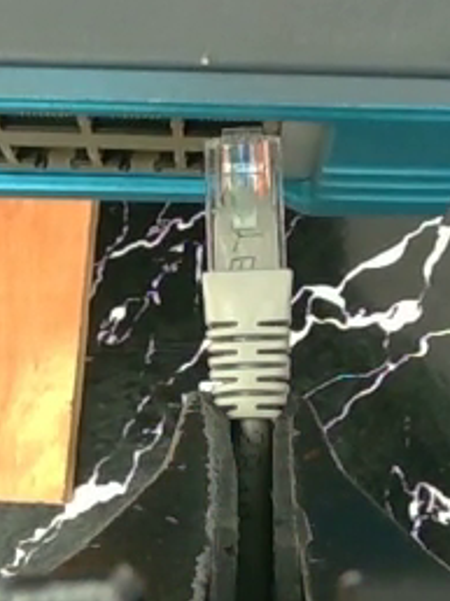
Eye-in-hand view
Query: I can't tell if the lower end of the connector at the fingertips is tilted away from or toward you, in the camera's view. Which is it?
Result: Toward.
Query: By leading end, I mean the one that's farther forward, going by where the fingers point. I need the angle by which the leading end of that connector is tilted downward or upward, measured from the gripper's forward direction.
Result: Up by 33°.
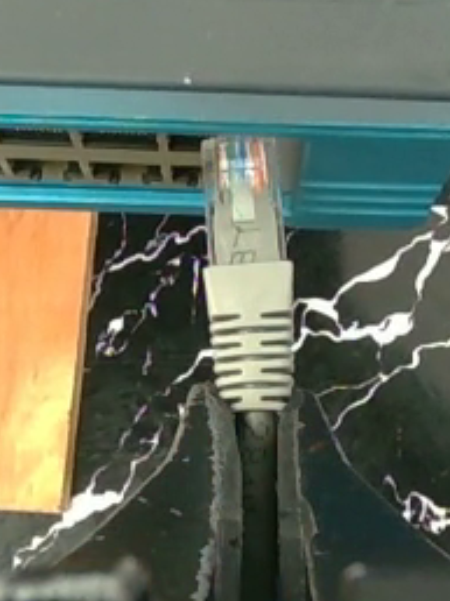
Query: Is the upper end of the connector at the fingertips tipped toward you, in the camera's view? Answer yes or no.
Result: No.
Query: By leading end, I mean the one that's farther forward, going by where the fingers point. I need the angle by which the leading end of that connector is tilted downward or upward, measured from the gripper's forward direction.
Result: Up by 24°.
